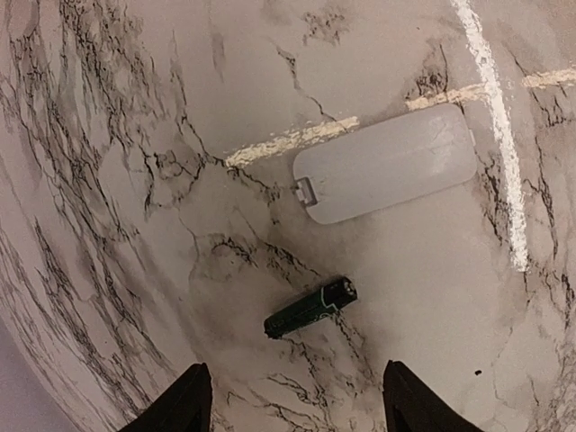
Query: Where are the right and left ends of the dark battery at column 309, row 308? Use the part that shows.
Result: column 353, row 284 and column 264, row 331
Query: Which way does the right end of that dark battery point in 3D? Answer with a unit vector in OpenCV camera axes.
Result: x=0.75, y=-0.54, z=-0.39
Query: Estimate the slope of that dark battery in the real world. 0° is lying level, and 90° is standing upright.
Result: 1°
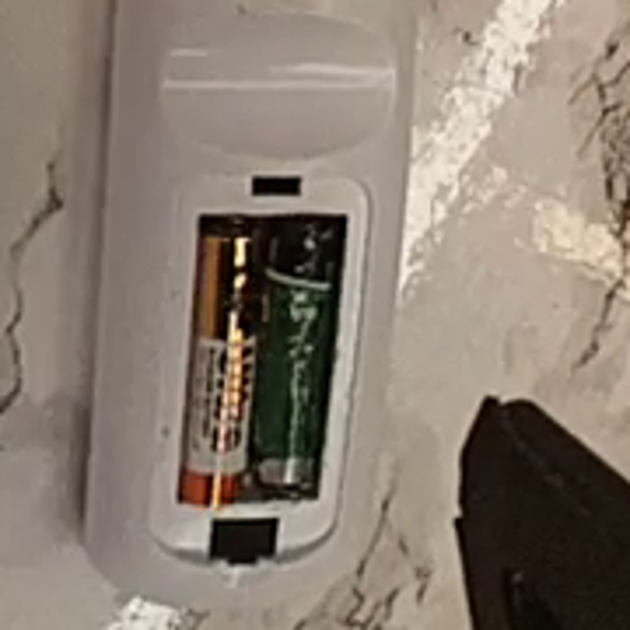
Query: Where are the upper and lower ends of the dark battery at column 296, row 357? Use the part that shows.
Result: column 305, row 217 and column 283, row 496
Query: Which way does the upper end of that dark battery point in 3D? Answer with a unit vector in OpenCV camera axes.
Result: x=0.06, y=-0.95, z=-0.31
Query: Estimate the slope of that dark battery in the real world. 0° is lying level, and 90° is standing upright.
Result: 0°
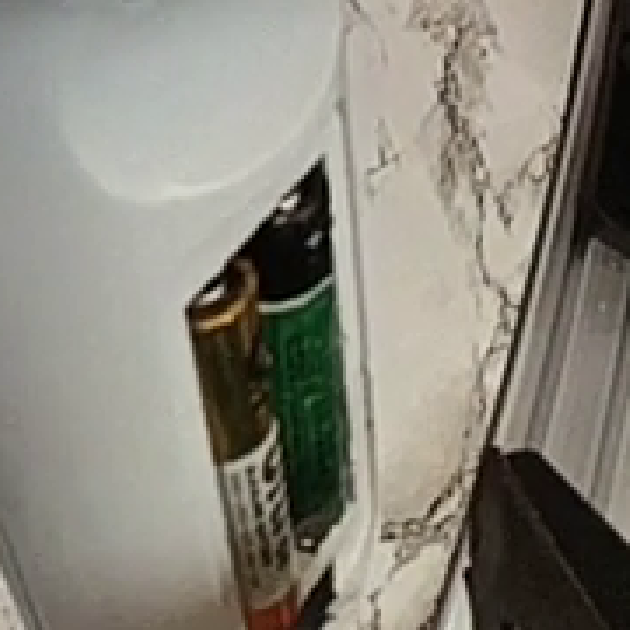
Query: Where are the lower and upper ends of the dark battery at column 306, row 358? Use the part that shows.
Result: column 324, row 543 and column 286, row 173
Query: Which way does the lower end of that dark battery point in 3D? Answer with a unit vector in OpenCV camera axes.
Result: x=0.08, y=0.75, z=0.66
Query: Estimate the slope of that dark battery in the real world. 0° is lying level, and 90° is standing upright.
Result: 51°
